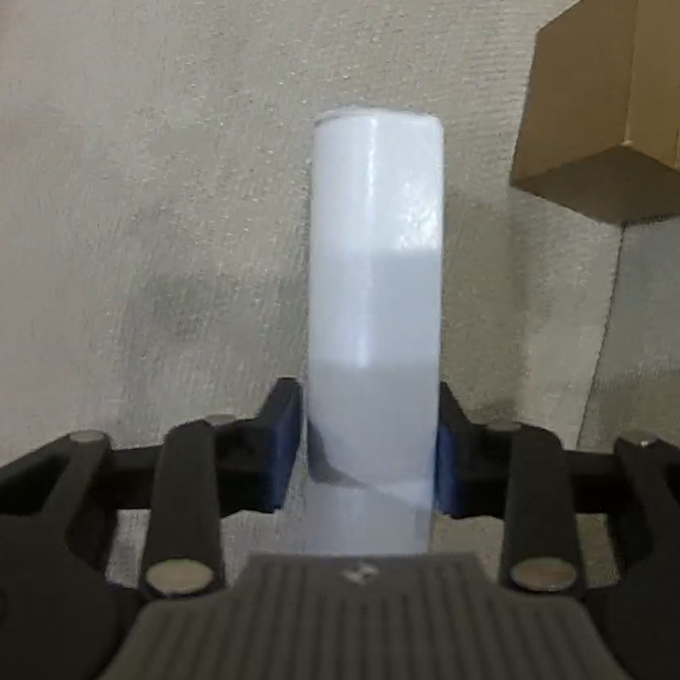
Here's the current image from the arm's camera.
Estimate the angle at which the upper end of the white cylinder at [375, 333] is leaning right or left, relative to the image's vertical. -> right by 2 degrees
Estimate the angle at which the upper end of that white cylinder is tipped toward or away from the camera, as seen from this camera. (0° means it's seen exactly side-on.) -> toward by 4 degrees
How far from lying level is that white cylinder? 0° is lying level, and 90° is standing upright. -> 3 degrees
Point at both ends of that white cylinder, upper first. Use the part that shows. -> [381, 109] and [369, 555]
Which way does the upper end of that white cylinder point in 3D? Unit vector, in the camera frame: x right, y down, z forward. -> [0.03, -1.00, -0.08]
